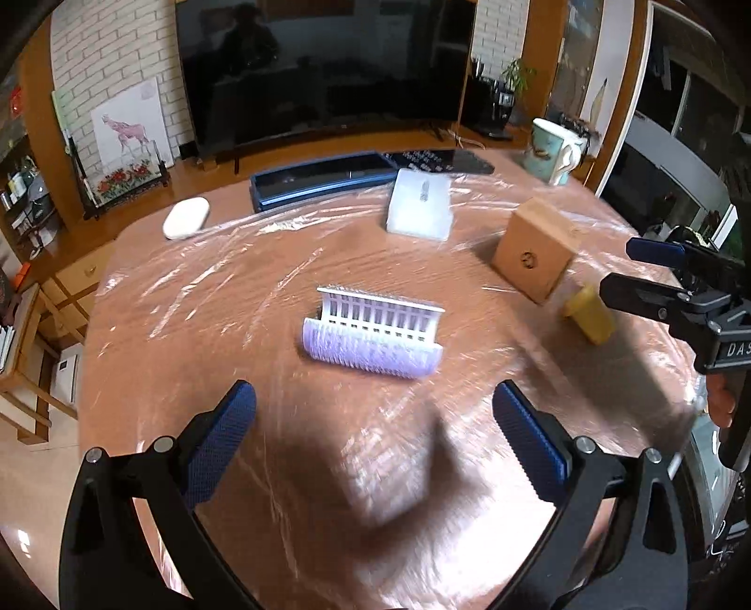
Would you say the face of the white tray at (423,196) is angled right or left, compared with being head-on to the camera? right
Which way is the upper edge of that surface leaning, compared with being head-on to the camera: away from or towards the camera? away
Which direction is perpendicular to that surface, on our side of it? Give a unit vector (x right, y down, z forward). [0.09, -0.57, -0.82]
